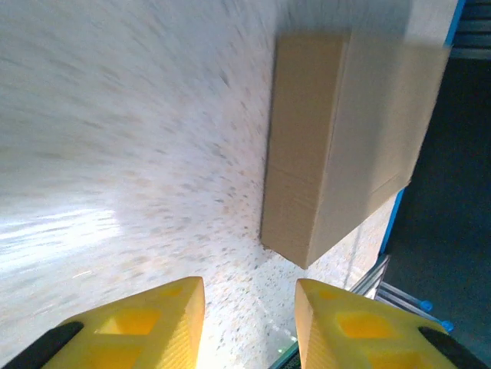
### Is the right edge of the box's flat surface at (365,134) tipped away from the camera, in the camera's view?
yes

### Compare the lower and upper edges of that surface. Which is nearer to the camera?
the upper edge

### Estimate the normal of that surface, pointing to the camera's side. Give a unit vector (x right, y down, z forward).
[0.71, 0.34, -0.62]

